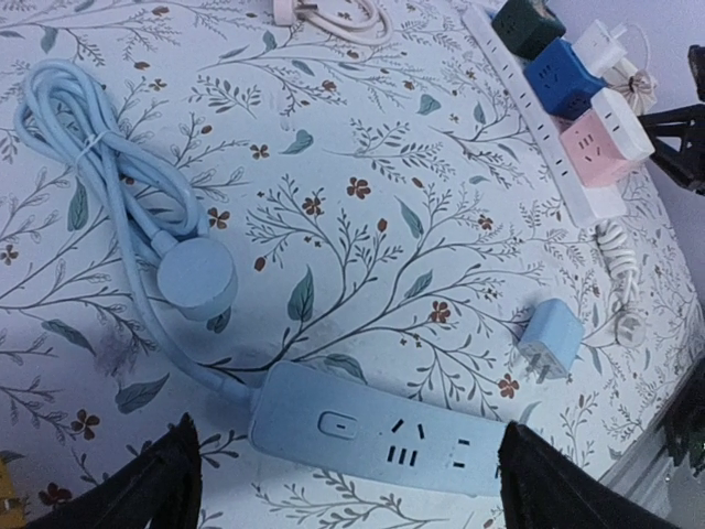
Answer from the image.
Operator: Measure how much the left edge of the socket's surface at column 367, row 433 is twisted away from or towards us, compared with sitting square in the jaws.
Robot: 20° towards us
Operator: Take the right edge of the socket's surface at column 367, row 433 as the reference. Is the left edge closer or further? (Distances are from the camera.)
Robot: closer
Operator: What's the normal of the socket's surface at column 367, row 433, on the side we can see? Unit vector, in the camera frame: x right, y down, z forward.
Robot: x=0.35, y=-0.34, z=-0.87
